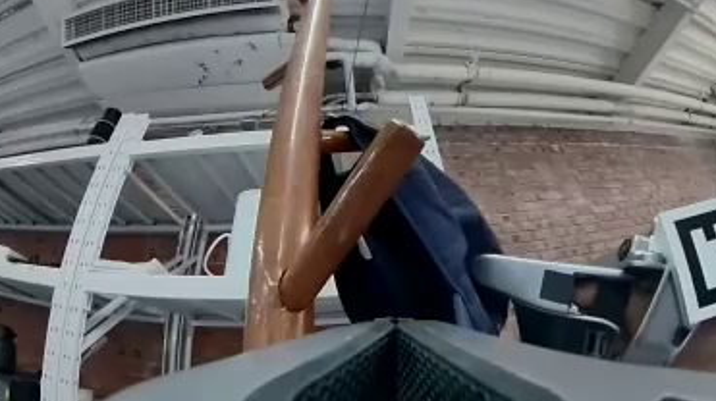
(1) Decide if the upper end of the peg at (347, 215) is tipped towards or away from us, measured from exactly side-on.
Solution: Towards
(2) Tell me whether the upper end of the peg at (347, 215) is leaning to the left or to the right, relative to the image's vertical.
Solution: Right
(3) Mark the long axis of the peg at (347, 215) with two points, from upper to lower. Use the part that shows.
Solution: (412, 129) and (281, 306)
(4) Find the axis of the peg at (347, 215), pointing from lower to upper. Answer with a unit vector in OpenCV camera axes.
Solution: [0.56, -0.77, -0.30]
